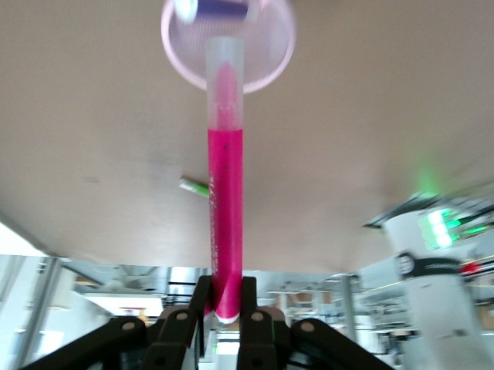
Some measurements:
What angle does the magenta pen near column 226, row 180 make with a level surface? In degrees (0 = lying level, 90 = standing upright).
42°.
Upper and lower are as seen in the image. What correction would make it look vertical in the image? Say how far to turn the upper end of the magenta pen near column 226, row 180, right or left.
Turn it right by 1°.
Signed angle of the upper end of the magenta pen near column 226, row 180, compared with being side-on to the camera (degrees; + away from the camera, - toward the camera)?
-23
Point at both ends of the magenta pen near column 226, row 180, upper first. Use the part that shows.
column 223, row 34 and column 228, row 323
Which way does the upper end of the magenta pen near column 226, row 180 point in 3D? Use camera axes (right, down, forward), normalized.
x=0.01, y=-0.94, z=-0.33
